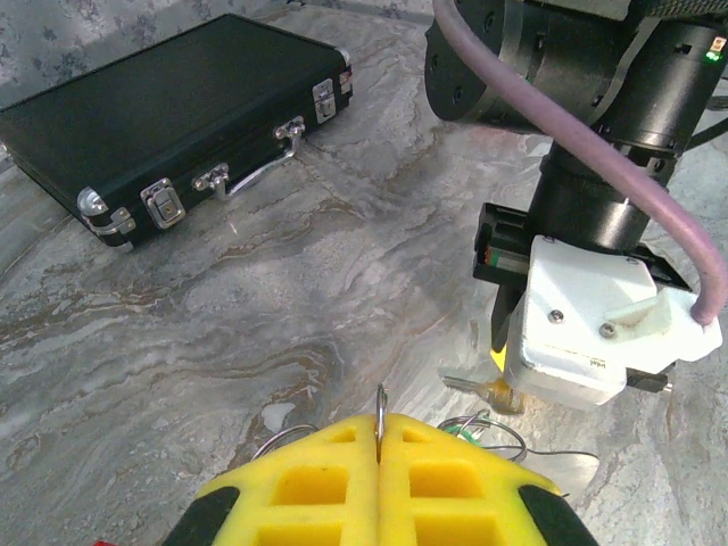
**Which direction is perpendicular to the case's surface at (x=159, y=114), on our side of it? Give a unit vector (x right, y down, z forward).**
x=-0.04, y=-0.62, z=-0.78

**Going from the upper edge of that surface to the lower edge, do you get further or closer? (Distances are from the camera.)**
Closer.

